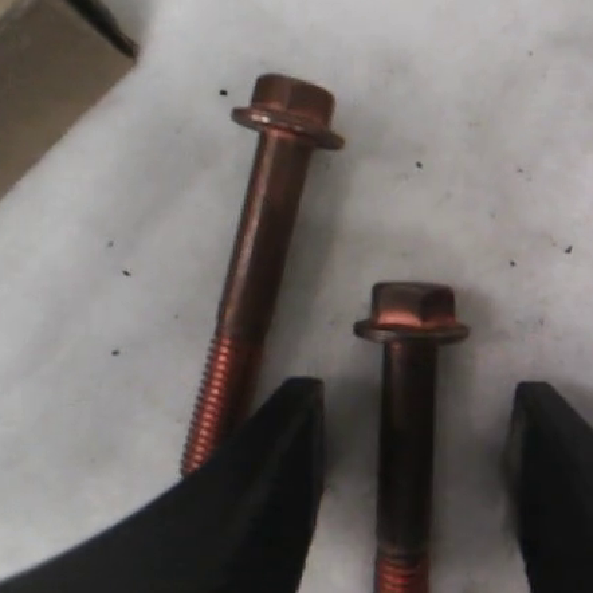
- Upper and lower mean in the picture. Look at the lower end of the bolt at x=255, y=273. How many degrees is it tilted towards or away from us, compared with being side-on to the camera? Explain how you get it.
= Ends: lower x=207, y=477; upper x=299, y=80
Axis, upper to lower (right, down, forward): [-0.21, 0.97, 0.15]
Result: 8° away.
